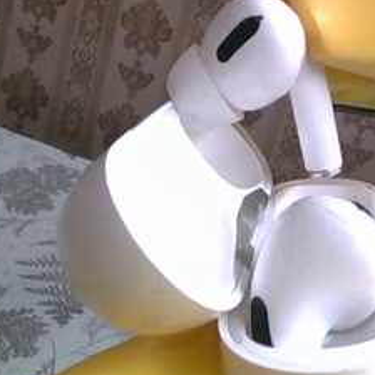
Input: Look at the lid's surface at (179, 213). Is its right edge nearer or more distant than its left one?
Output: More distant.
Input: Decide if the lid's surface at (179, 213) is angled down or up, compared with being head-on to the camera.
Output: Up.
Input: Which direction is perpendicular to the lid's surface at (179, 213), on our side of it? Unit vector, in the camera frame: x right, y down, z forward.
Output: x=0.70, y=-0.56, z=-0.44
